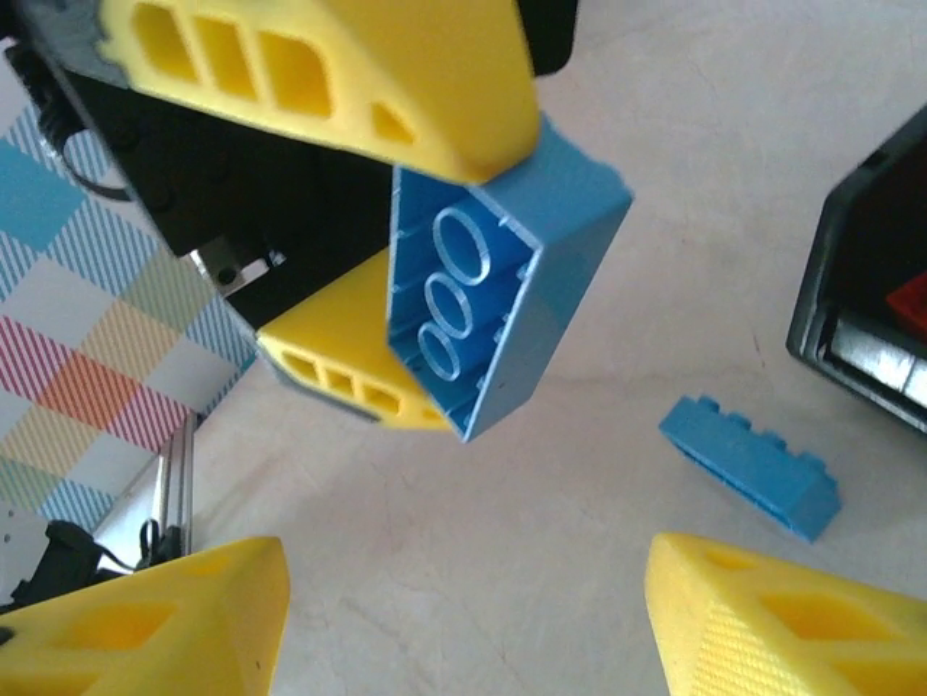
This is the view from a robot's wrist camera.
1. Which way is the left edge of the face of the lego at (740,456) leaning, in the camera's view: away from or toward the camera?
away
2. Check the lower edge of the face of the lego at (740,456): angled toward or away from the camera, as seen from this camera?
toward
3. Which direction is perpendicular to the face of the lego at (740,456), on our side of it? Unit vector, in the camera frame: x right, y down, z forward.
x=-0.64, y=-0.52, z=-0.56
